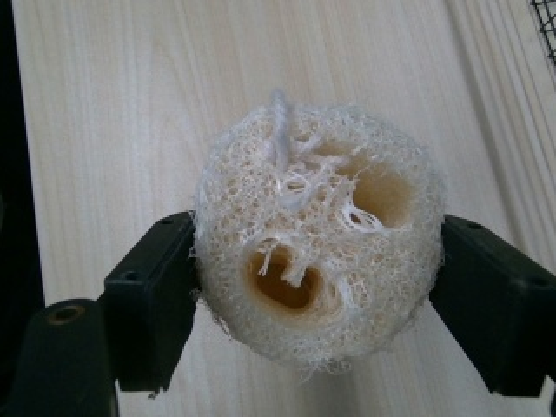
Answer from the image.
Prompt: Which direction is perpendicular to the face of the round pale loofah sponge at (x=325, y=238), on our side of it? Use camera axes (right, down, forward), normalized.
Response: (0.04, 0.00, -1.00)

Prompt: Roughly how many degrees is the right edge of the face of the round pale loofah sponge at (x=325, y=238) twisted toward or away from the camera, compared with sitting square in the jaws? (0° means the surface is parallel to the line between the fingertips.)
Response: 2° away from the camera

